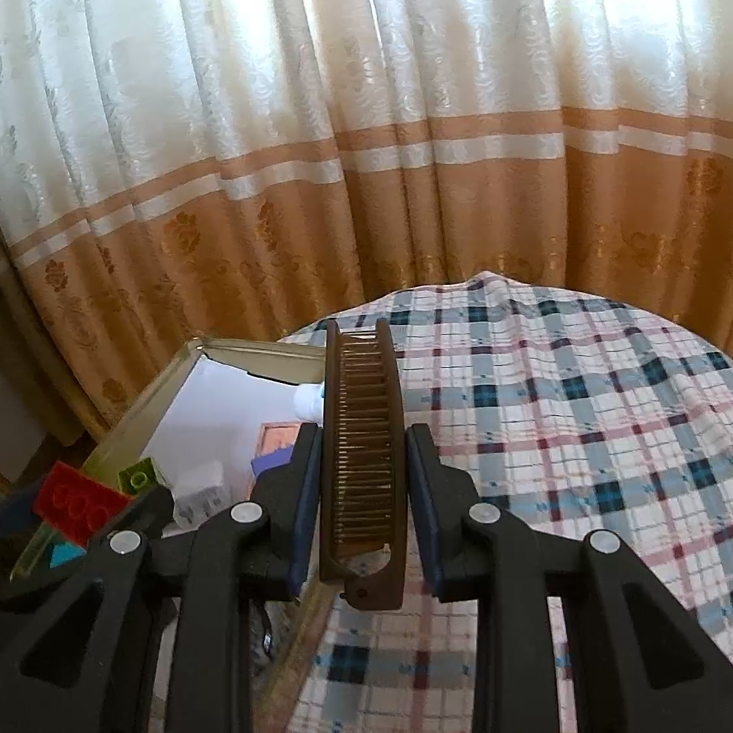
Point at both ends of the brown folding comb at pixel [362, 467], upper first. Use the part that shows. [360, 319] and [365, 612]
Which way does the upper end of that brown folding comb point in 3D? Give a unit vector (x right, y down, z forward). x=-0.02, y=-0.82, z=0.57
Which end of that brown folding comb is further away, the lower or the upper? the upper end
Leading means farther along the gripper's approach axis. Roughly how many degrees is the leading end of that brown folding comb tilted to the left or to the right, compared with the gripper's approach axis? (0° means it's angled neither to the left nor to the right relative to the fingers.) to the left by 1°
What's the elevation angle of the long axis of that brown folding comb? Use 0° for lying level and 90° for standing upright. 15°
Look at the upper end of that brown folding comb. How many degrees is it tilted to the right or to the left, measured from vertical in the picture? to the left by 1°
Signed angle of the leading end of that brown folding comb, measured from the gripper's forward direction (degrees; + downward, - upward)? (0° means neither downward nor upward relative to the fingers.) -35
